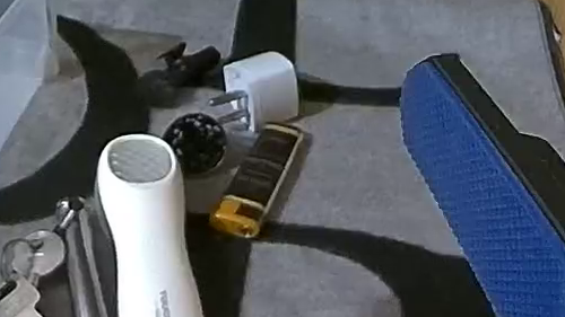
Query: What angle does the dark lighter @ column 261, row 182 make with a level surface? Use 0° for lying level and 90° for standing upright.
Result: 0 degrees
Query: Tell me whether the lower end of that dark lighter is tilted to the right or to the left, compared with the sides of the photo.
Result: to the left
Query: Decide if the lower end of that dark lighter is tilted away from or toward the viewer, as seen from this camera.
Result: toward the viewer
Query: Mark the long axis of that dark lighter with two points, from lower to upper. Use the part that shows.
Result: column 227, row 238 and column 293, row 125
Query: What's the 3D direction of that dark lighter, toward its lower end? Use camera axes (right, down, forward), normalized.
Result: (-0.32, 0.62, -0.71)
